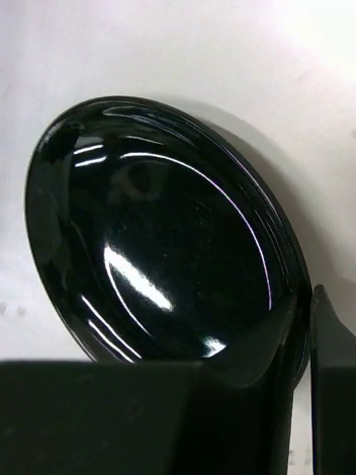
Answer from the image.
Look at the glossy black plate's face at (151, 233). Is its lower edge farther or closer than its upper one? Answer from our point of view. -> farther
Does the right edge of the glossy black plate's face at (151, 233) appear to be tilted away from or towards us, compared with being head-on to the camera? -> towards
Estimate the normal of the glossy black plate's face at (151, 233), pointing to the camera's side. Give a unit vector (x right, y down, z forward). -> [-0.57, 0.24, -0.79]
